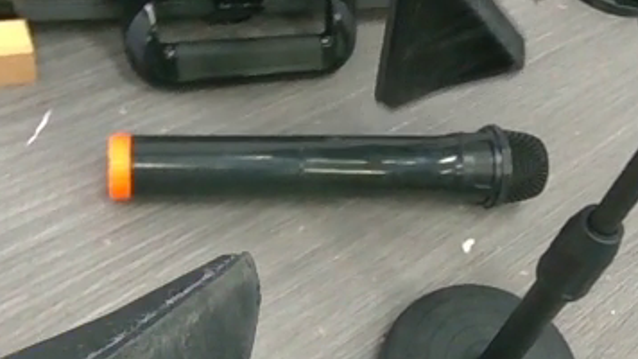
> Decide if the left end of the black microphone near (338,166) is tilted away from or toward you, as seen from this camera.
Toward
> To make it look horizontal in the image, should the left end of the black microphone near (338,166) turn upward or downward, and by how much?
0 degrees
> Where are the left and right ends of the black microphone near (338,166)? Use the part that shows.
(108,166) and (547,166)
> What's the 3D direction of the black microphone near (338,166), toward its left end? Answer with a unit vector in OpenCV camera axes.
(-0.99, 0.00, -0.15)
